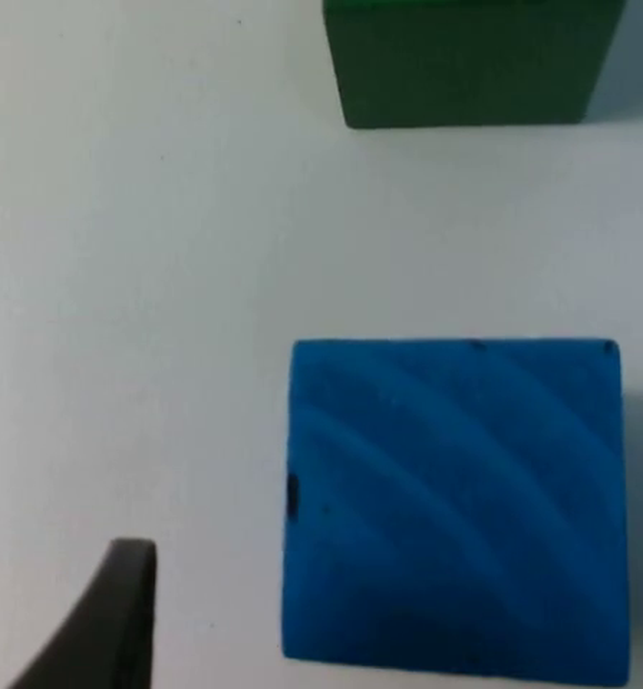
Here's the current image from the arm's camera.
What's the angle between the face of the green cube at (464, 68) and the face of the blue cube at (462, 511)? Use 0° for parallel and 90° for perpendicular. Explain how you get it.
Normal (right, down, forward): (-0.08, 0.98, -0.20)
Other normal: (-0.14, -0.22, -0.96)
Result: 89°

